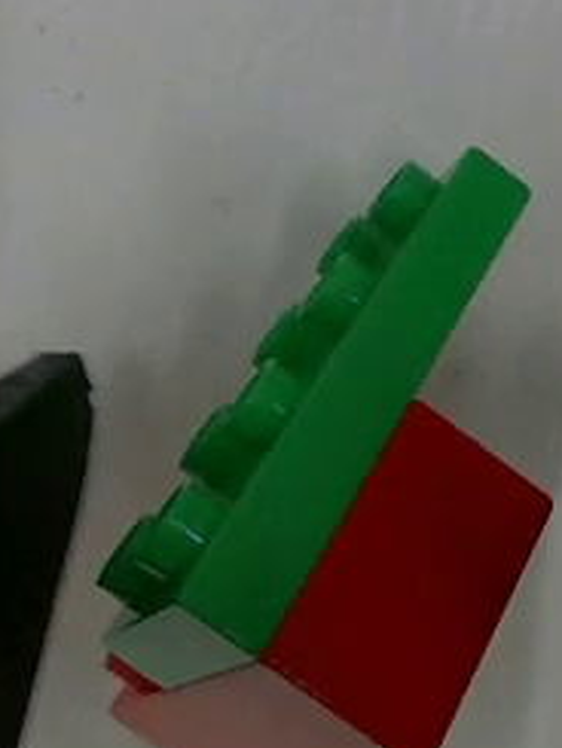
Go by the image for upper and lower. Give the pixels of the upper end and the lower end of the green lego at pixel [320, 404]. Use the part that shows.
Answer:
[481, 151] and [147, 675]
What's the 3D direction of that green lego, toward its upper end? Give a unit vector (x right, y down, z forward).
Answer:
[0.52, -0.78, 0.36]
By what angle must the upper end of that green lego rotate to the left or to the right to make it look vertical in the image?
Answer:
turn it 33 degrees left
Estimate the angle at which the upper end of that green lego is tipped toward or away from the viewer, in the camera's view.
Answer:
22 degrees away
